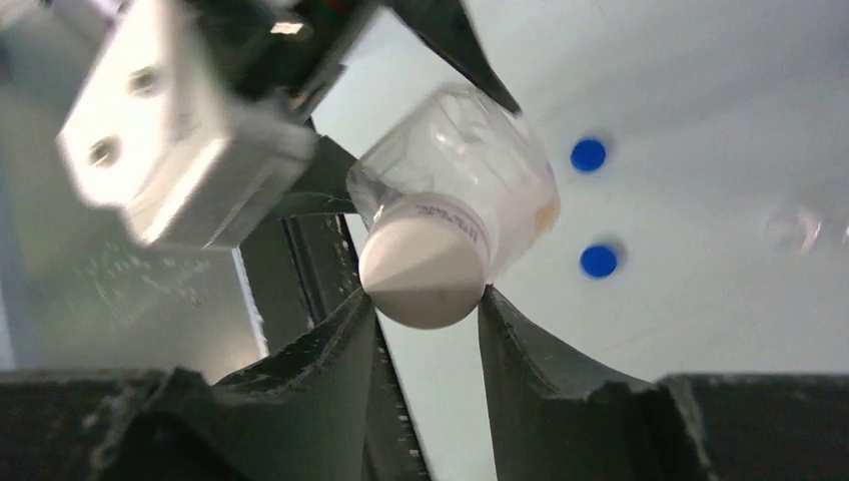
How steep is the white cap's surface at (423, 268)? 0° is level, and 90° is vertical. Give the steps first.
Normal (right, down, forward): (-0.08, 0.27, -0.96)
Up: (-0.24, -0.11, -0.96)
Result: 24°

